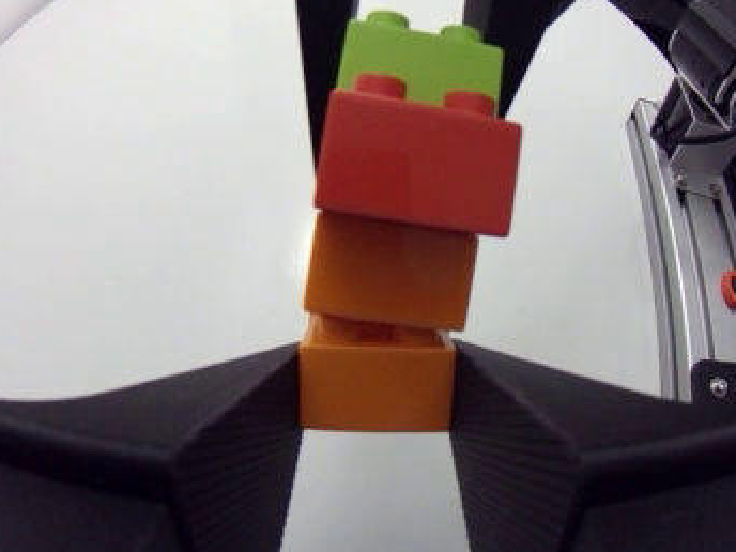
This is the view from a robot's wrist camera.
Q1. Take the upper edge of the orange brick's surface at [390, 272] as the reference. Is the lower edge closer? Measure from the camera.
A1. No.

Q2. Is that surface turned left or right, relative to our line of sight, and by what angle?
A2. 5° right.

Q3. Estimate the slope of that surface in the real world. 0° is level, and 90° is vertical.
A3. 42°.

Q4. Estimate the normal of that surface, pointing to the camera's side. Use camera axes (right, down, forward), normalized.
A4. x=0.03, y=0.22, z=-0.98

